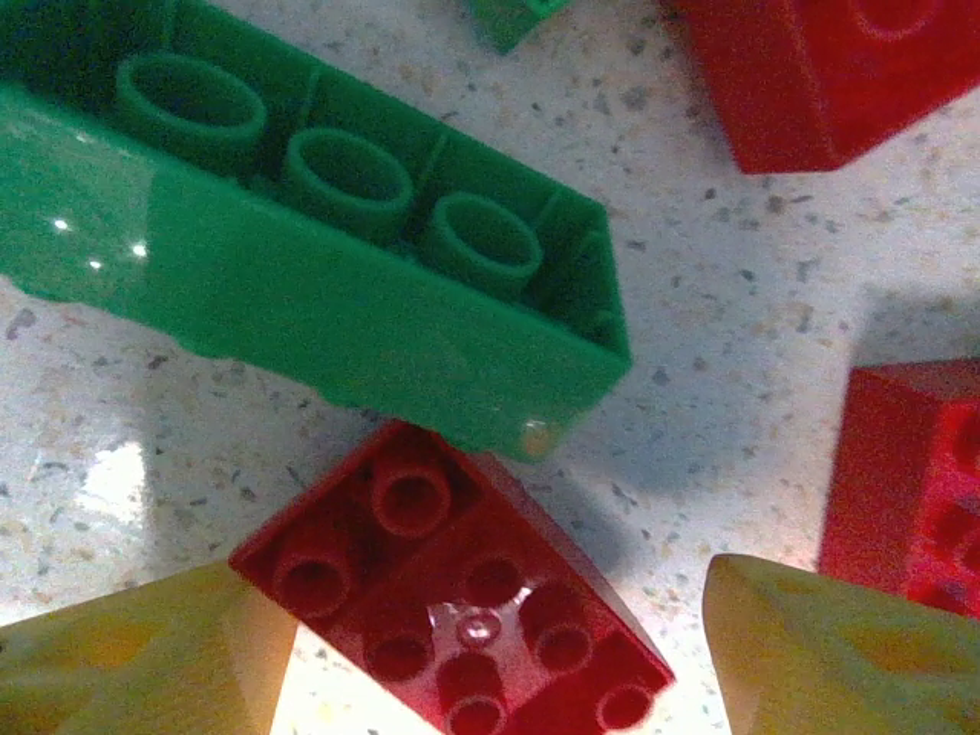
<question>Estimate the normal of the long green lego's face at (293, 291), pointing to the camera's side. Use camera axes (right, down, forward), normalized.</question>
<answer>(0.03, 0.63, -0.78)</answer>
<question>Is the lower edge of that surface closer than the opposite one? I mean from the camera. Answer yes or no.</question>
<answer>No</answer>
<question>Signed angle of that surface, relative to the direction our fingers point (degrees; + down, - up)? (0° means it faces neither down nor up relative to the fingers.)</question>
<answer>12</answer>
